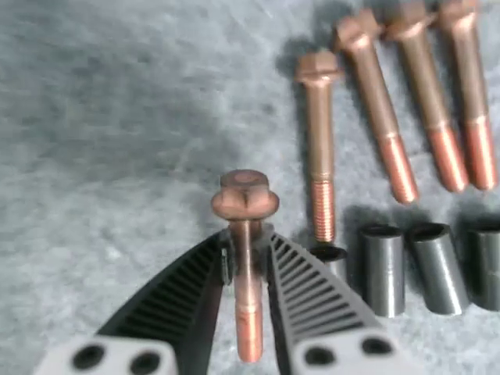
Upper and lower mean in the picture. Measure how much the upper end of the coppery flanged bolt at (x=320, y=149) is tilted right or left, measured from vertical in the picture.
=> 2° left
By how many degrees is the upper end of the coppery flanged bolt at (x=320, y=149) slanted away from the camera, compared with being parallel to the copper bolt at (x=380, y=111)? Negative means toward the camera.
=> 2
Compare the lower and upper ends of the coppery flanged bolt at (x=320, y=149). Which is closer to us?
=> upper
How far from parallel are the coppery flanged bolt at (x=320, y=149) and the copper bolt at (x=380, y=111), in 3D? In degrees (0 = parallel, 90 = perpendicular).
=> 17°
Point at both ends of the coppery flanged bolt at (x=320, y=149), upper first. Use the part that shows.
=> (x=317, y=51) and (x=324, y=241)
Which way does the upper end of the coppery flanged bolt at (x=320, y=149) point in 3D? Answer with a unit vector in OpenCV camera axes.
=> (-0.10, -0.95, -0.29)
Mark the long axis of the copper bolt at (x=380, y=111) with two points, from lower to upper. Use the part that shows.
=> (x=408, y=203) and (x=350, y=15)
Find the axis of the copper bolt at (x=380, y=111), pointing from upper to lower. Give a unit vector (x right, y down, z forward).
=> (0.38, 0.89, 0.26)
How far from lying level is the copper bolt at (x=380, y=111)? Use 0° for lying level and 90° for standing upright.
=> 6°
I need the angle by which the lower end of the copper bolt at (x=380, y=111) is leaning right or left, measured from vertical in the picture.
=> 17° right
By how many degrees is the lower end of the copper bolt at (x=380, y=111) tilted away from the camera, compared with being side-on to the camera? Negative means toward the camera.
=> 12
